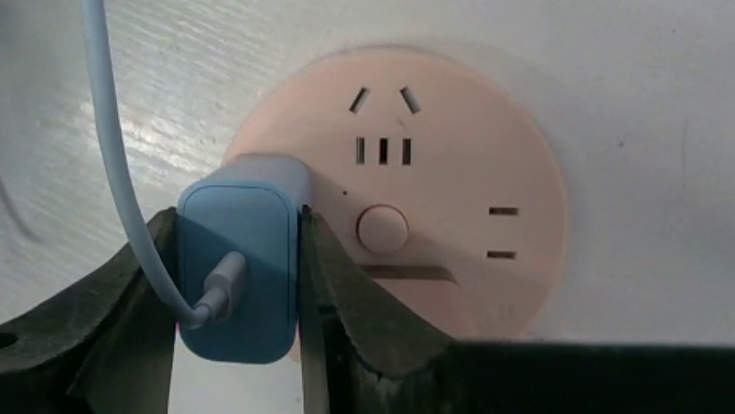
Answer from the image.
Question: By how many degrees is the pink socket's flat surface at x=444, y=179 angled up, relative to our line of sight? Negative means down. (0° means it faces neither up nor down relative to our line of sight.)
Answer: -12

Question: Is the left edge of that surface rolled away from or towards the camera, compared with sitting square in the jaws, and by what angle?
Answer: 7 degrees away from the camera

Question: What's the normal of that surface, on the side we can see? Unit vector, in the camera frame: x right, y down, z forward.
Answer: (0.04, 0.24, -0.97)

